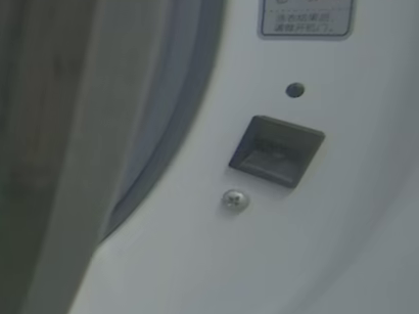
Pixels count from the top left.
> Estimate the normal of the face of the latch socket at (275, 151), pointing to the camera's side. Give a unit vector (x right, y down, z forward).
(-0.28, 0.14, -0.95)
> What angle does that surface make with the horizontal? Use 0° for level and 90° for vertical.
89°
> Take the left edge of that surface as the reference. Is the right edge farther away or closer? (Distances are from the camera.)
closer
